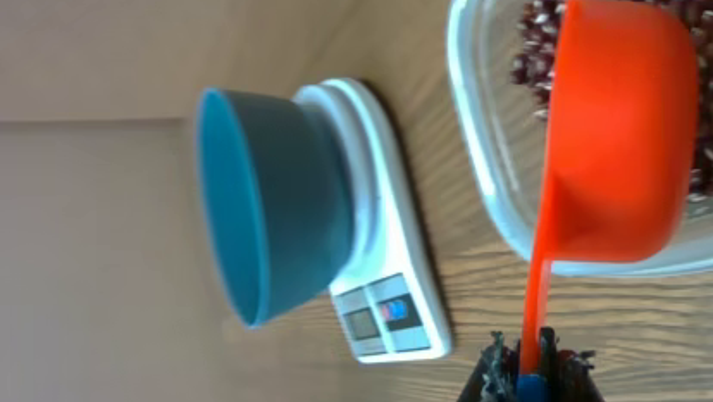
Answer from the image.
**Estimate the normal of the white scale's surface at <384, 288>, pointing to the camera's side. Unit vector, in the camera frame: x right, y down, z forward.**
[-0.88, 0.25, -0.40]

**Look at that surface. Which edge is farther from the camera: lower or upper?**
Lower

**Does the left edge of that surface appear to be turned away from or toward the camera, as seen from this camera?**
Away

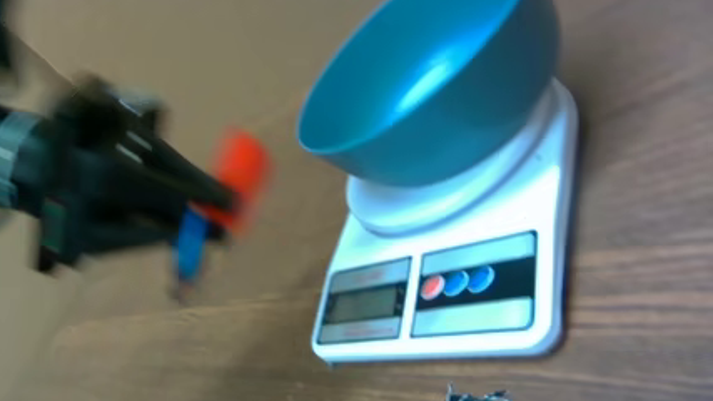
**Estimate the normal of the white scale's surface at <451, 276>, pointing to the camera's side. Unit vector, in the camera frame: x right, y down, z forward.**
[-0.64, -0.53, -0.55]

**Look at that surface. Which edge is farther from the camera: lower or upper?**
Upper

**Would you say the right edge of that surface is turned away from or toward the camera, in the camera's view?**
Toward

